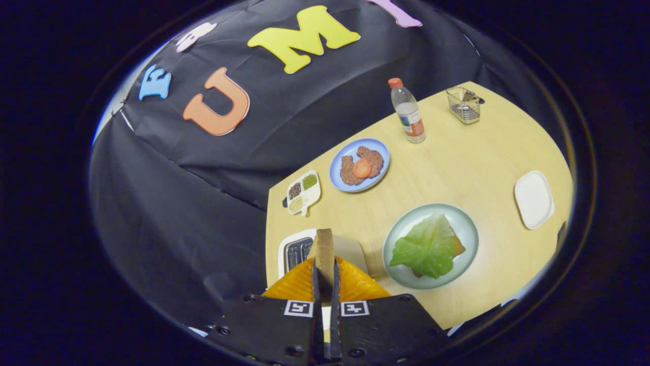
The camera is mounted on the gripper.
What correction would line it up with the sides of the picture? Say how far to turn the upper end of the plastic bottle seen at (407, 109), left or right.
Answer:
Turn it 21 degrees right
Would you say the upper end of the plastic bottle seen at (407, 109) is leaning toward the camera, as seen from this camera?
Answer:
Yes
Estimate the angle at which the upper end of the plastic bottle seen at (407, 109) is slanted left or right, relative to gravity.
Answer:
2 degrees right
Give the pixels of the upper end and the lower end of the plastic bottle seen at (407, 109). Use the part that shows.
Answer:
(392, 78) and (418, 142)
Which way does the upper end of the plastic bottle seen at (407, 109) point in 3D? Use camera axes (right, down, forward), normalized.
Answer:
(-0.53, -0.57, -0.63)
